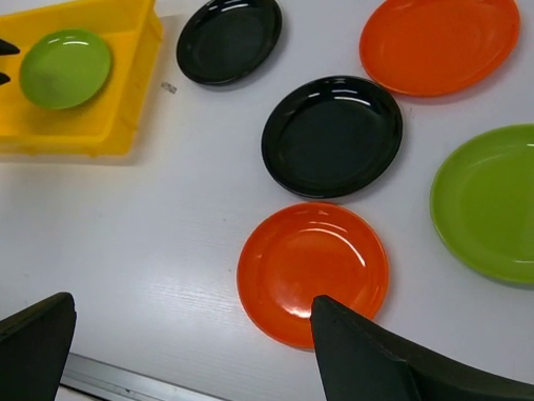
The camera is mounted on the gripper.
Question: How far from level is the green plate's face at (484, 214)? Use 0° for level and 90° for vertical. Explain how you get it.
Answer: Normal (right, down, forward): (-0.25, -0.39, -0.89)
Up: (-0.26, -0.38, -0.89)
Result: 1°

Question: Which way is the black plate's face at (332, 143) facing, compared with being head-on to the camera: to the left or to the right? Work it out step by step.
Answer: Normal (right, down, forward): (-0.26, -0.38, -0.89)
Result: left

